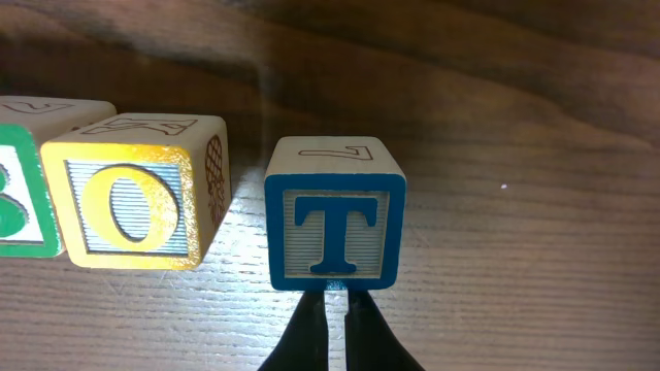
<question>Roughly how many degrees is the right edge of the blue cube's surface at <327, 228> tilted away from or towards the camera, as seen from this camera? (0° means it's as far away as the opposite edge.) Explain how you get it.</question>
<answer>Normal (right, down, forward): x=0.04, y=0.37, z=-0.93
Result: Away by 2 degrees</answer>
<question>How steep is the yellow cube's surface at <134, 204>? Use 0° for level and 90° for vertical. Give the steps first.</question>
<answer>Normal (right, down, forward): x=0.07, y=0.36, z=-0.93
Up: x=0.04, y=0.37, z=-0.93
Result: 2 degrees</answer>
